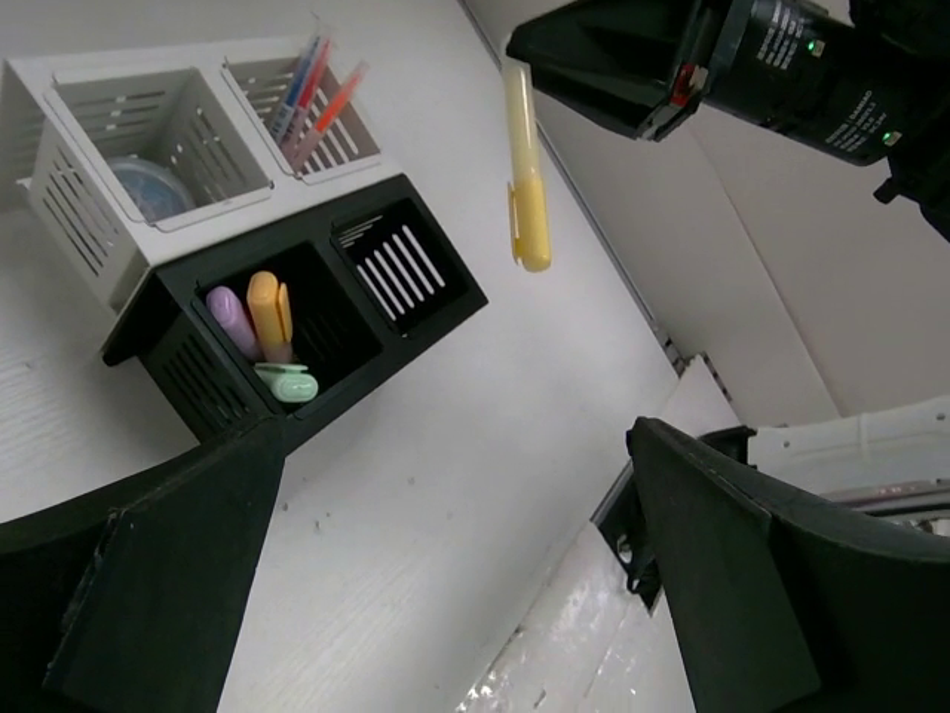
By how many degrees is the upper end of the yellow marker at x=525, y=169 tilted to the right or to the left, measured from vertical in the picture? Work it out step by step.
Ends: upper x=517, y=57; lower x=533, y=271
Result: Left by 4°.
